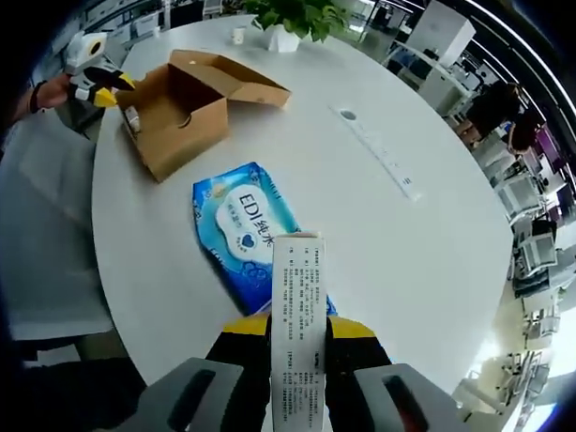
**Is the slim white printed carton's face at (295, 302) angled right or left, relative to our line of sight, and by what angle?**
right by 1 degree

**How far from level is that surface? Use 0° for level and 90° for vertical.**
9 degrees

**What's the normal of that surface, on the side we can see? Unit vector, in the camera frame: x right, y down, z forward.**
(-0.01, -0.42, -0.91)

